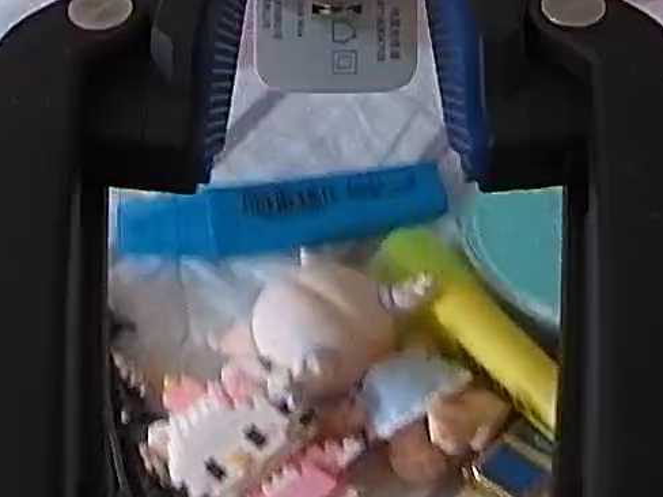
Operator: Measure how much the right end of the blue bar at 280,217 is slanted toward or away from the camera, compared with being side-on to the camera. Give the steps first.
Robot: Ends: right 449,185; left 109,233
Axis, left to right (right, down, forward): x=0.98, y=-0.19, z=0.07
Result: 1 degree away from the camera
